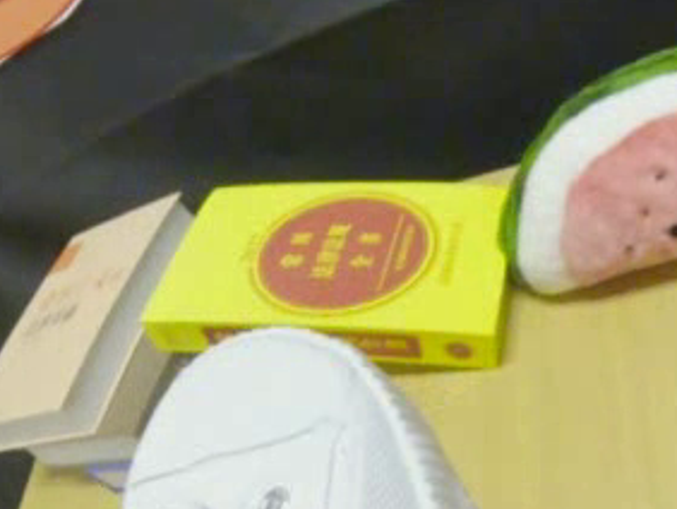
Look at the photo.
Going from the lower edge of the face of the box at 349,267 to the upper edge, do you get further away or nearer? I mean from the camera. further away
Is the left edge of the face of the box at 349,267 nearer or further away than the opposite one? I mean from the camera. further away
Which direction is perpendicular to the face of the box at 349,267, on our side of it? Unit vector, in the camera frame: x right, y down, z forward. [-0.22, -0.71, -0.66]
